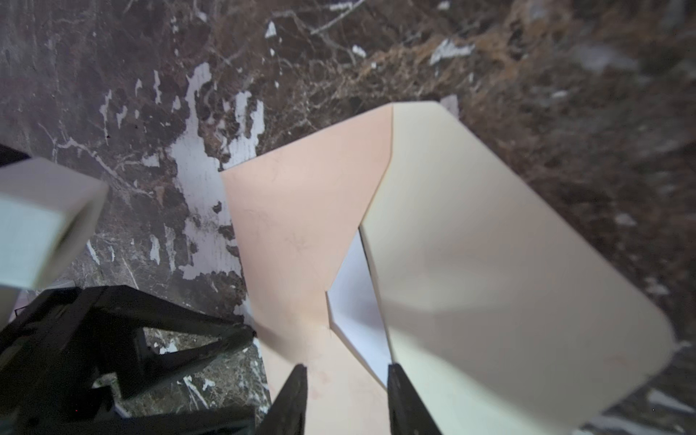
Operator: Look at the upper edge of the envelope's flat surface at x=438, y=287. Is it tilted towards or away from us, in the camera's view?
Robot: towards us
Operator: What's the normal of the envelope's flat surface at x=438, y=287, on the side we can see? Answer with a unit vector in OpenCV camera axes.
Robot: (-0.43, 0.15, -0.89)
